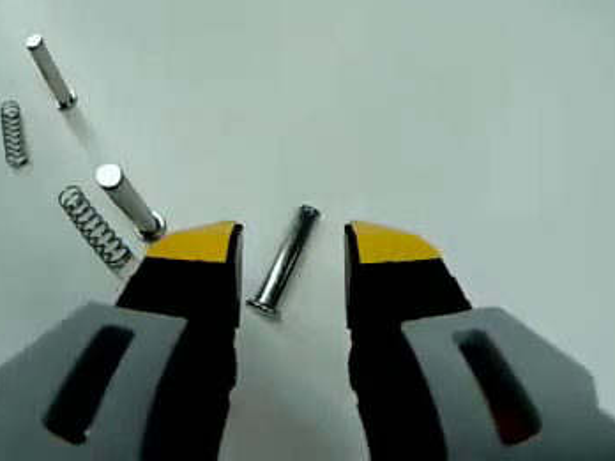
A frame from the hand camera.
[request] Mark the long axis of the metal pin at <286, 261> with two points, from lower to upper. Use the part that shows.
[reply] <260, 314> and <310, 206>
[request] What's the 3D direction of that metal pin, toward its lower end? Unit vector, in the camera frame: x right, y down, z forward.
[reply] (-0.36, 0.86, -0.37)
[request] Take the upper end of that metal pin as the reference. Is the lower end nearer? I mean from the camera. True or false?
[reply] true
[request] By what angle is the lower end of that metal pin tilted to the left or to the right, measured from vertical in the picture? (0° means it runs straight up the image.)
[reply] 25 degrees left
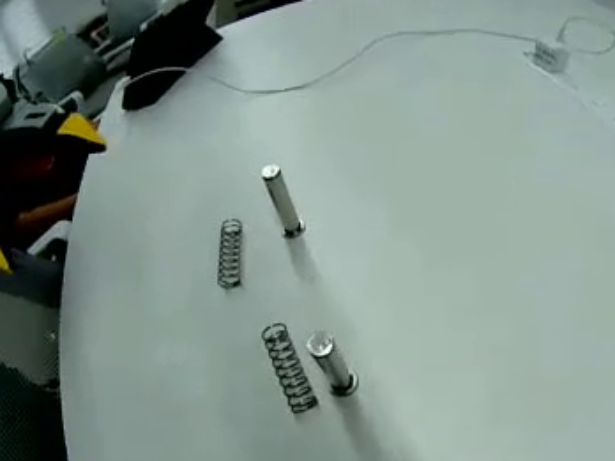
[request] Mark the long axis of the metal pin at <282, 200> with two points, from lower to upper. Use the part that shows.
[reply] <297, 235> and <267, 166>
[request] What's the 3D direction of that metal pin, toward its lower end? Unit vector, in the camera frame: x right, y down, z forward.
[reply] (0.24, 0.61, 0.75)
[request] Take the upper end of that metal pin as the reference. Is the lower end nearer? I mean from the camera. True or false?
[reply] false
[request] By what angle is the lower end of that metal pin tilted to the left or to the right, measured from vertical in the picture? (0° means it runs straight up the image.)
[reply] 23 degrees right
